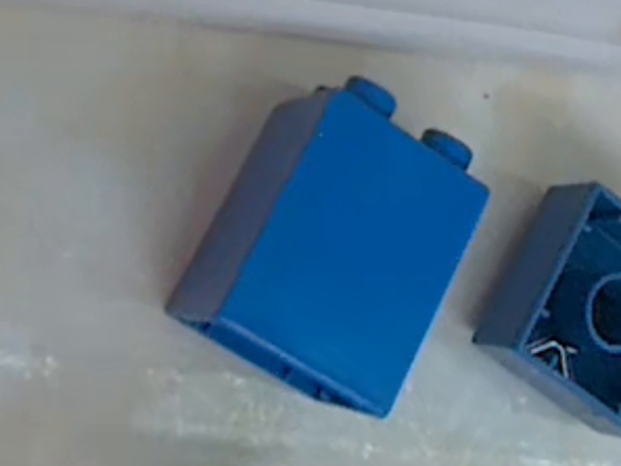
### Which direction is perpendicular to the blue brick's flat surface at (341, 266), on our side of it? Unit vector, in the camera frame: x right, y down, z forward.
(0.31, -0.01, -0.95)

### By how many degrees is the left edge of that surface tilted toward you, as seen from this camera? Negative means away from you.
19

